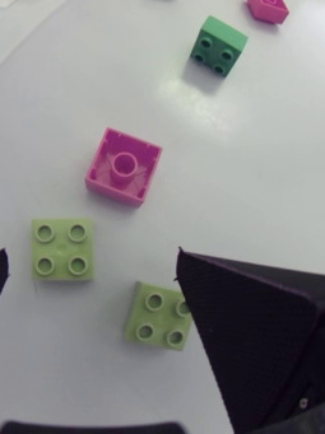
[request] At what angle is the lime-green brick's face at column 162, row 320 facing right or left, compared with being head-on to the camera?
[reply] 12 deg right
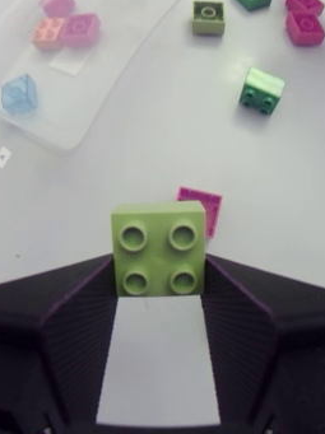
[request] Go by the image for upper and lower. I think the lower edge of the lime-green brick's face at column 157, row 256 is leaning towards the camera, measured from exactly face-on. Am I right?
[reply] no
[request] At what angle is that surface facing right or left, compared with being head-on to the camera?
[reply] 1 deg left
